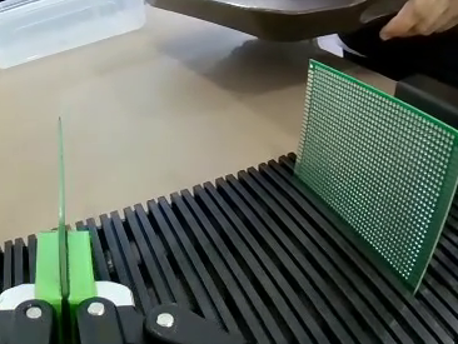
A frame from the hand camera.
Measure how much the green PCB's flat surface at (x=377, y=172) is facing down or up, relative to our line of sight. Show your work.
Normal (right, down, forward): (-0.90, 0.10, -0.41)
Result: down by 10 degrees
